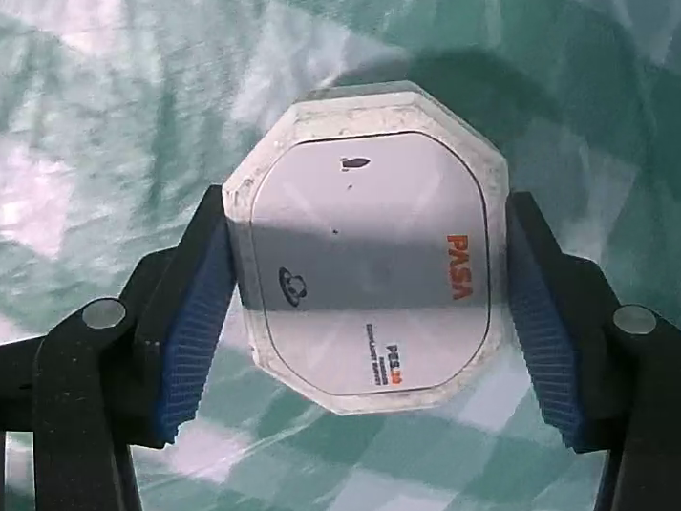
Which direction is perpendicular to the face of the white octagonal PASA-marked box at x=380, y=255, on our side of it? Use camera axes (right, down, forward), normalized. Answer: [-0.07, 0.29, -0.95]
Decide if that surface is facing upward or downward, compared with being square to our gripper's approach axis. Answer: up
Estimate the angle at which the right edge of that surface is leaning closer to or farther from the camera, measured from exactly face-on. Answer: 0 degrees
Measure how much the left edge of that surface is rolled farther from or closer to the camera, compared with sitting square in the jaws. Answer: farther by 2 degrees
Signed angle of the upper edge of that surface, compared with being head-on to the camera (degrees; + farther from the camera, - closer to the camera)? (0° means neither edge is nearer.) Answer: -17
